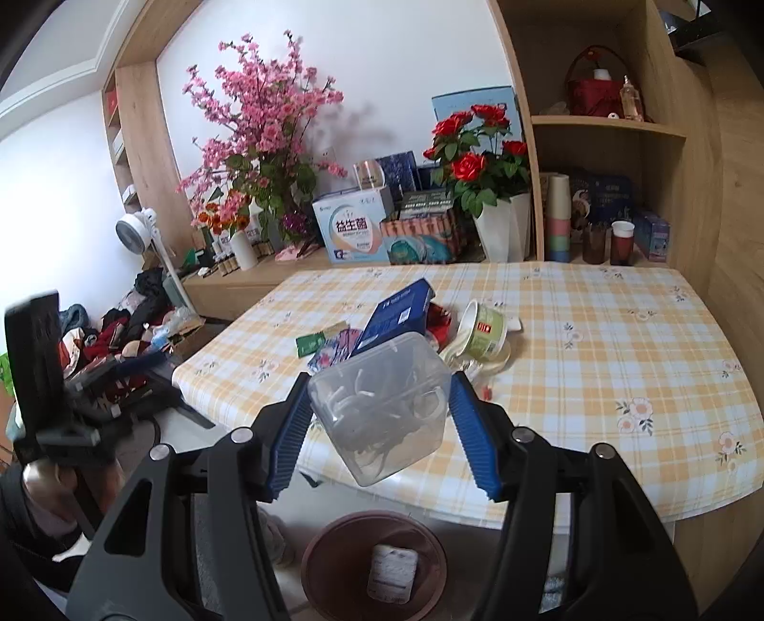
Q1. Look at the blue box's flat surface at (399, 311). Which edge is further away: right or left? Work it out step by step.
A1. Normal (right, down, forward): [-0.63, -0.71, -0.32]
Result: Left.

